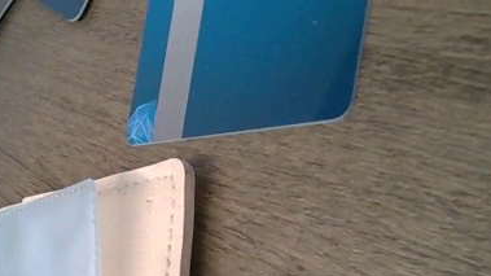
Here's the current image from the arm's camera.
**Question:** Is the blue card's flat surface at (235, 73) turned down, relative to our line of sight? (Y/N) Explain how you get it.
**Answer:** Normal (right, down, forward): x=-0.52, y=-0.35, z=-0.78
Result: N

